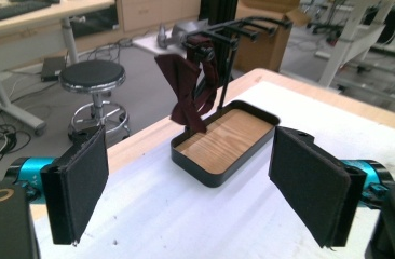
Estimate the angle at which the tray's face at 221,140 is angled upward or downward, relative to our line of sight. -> up by 48 degrees
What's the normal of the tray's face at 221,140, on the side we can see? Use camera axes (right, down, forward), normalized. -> [0.12, -0.76, -0.64]
